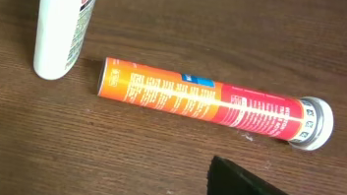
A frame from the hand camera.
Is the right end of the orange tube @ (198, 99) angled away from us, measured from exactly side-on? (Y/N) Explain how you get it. Ends: right (332, 132); left (100, 74)
Axis, left to right (right, down, forward): (0.93, 0.24, 0.29)
Result: Y
